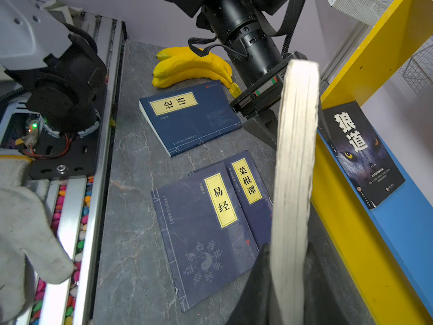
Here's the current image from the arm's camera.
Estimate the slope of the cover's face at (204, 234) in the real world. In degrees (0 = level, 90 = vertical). 9 degrees.
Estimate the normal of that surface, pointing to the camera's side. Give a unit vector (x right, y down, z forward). x=0.03, y=-0.41, z=-0.91
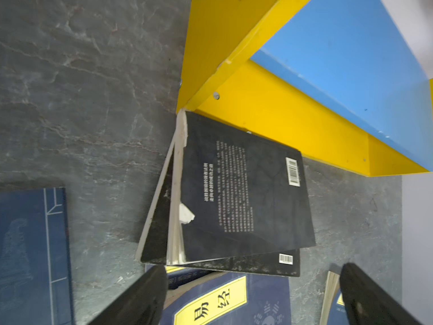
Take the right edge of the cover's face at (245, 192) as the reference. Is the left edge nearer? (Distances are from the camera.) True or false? True.
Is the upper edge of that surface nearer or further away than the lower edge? Further away.
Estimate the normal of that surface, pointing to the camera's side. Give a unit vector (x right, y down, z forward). x=0.53, y=-0.32, z=-0.78
